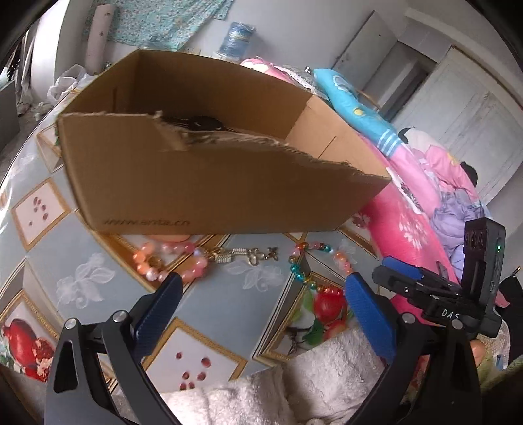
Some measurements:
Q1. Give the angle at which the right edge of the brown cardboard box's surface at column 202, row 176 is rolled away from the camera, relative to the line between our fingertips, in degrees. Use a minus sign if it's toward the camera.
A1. 14

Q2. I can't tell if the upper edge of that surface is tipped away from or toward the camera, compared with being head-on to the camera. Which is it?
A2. toward

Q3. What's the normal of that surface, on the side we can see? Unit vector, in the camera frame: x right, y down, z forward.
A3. (0.24, 0.83, -0.50)

